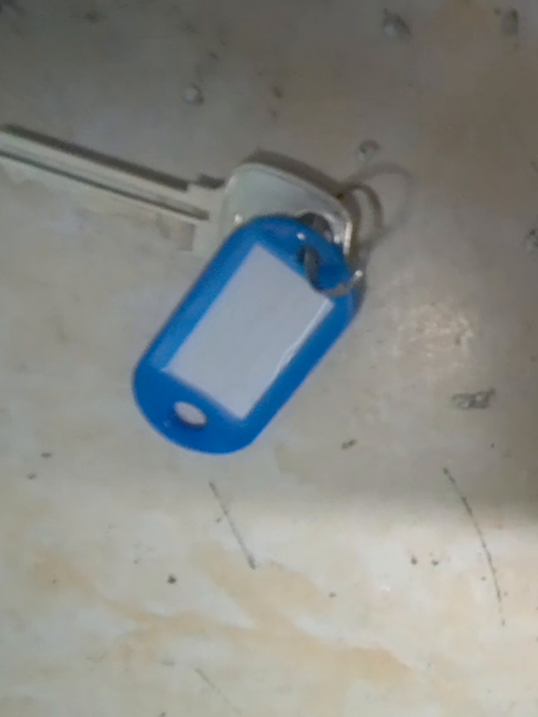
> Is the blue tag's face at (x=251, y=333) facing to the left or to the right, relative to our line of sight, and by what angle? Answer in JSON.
{"direction": "left", "degrees": 28}
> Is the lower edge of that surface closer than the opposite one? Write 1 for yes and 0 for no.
0
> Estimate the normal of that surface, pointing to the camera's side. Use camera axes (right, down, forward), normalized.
(-0.42, 0.39, -0.82)
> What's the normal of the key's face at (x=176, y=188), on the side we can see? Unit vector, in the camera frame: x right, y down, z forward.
(-0.43, 0.39, -0.81)
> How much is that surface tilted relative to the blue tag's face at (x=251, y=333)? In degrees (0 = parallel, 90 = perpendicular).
1°
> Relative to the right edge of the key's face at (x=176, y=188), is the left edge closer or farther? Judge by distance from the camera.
farther
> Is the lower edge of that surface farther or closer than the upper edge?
farther
